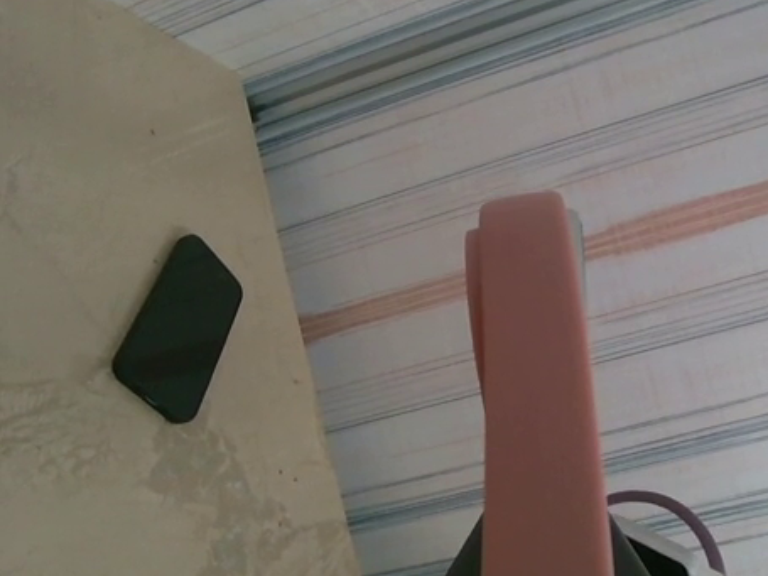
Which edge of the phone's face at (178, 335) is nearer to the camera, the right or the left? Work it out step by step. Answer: Normal (right, down, forward): x=0.86, y=-0.28, z=-0.42
Result: left
